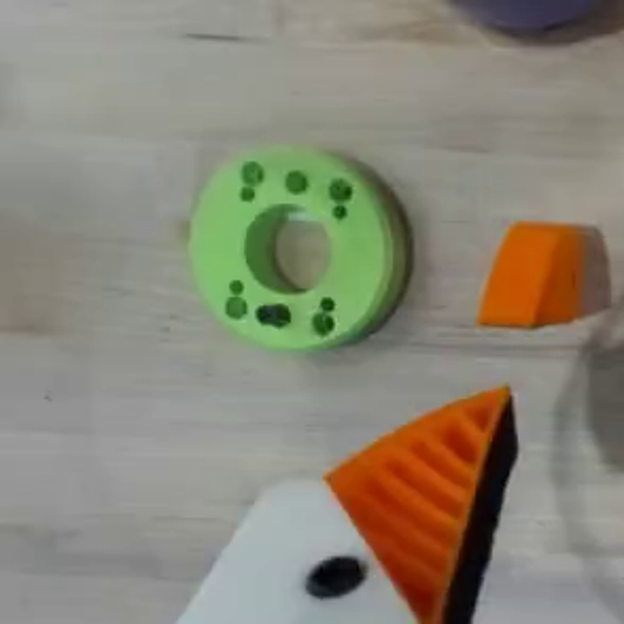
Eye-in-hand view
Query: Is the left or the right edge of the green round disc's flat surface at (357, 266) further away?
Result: the left edge
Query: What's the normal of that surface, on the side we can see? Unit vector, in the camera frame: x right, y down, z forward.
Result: (-0.46, 0.03, -0.89)
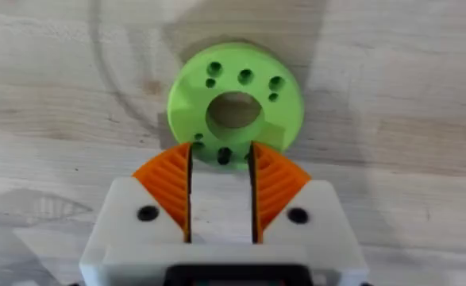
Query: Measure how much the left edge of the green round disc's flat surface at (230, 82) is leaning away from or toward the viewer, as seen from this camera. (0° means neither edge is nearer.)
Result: 0 deg
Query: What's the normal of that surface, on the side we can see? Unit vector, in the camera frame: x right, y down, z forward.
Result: (0.00, 0.52, -0.86)
